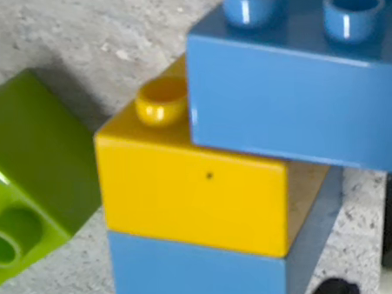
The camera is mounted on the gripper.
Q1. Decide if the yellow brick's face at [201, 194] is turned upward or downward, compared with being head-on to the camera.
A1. Down

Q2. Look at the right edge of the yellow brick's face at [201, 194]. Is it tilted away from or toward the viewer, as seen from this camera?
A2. Toward

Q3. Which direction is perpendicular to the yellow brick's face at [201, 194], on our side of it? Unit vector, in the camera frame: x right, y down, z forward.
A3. (-0.45, 0.58, -0.68)

